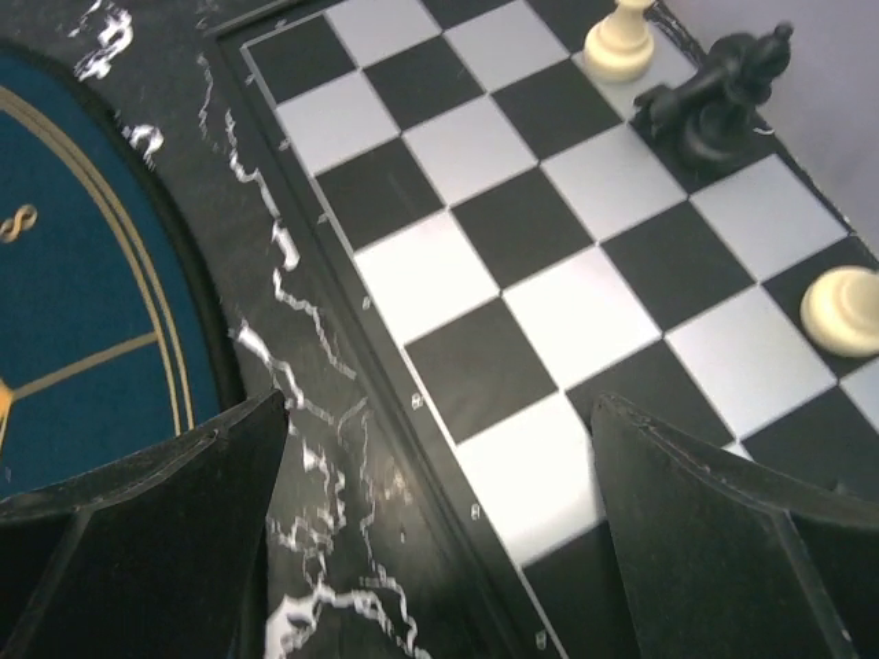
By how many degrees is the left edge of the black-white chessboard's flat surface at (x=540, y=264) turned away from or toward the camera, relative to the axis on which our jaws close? Away by 4°
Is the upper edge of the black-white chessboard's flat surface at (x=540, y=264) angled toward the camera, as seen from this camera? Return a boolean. False
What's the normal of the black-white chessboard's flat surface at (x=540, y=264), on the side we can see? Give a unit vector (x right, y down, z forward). [-0.06, -0.35, -0.94]
